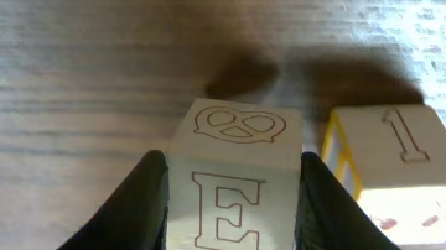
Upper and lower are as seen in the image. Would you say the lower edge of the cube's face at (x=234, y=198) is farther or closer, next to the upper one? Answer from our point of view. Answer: farther
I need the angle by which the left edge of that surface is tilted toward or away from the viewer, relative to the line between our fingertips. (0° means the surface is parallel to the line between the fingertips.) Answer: 5° away
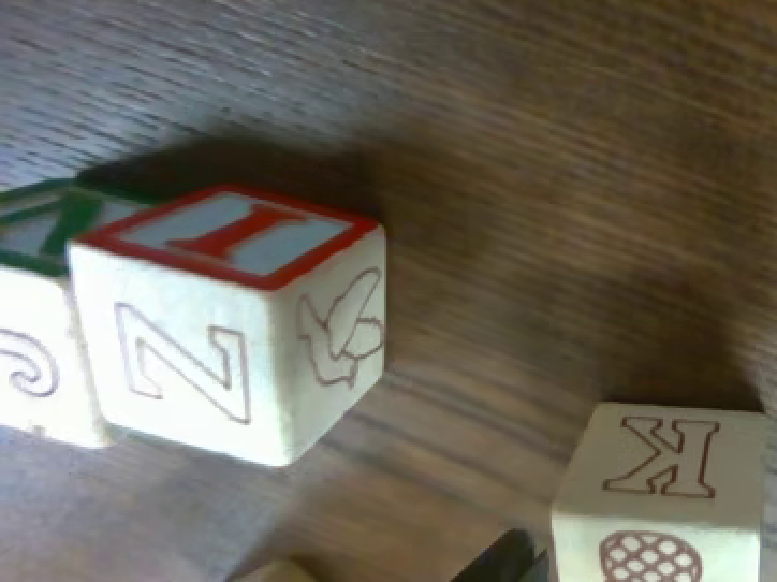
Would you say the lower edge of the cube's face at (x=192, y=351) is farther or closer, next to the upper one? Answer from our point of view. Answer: farther
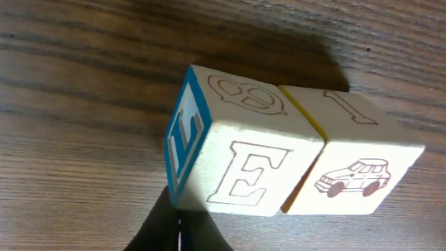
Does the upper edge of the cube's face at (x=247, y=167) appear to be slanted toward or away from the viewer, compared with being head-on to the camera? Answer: toward
